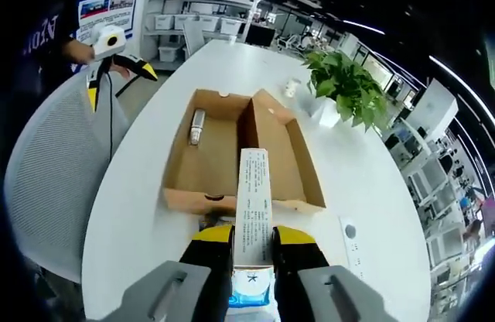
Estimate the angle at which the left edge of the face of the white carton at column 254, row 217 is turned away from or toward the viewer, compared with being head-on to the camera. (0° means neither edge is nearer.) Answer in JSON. {"direction": "toward", "degrees": 6}
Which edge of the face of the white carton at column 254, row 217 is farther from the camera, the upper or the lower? Upper.
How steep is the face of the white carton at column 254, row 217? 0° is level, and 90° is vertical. 12°.
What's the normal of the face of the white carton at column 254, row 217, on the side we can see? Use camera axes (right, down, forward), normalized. x=0.07, y=-0.69, z=-0.72
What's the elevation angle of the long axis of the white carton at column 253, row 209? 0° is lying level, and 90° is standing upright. 4°.
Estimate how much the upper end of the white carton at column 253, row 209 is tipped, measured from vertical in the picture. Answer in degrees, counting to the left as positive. -2
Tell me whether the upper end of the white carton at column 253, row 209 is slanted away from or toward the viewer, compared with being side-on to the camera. Away.
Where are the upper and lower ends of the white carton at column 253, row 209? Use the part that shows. column 256, row 148 and column 251, row 269
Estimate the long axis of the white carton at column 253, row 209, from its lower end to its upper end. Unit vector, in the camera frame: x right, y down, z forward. x=0.06, y=-0.72, z=0.69
